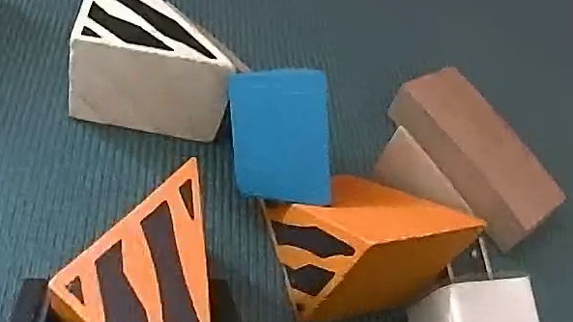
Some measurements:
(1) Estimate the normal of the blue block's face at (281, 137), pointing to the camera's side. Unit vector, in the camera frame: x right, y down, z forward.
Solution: [-0.54, 0.19, -0.82]
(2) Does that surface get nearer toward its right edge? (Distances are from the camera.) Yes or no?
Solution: Yes
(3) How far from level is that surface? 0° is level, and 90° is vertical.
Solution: 69 deg
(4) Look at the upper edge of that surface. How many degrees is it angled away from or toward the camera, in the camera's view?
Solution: 11 deg toward the camera
